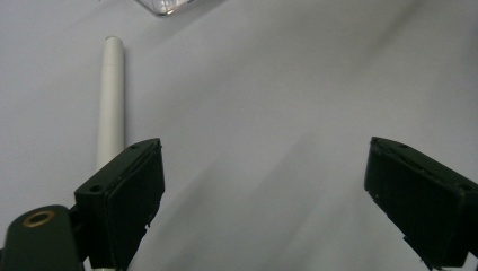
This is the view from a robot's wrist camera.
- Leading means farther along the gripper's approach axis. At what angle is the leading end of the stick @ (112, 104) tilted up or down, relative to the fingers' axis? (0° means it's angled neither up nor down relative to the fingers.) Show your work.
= Ends: upper (115, 36); lower (109, 168)
Axis, lower to upper (right, down, forward): [-0.19, -0.88, 0.43]
Fingers: [0.00, -0.32, 0.95]
Result: up by 46°
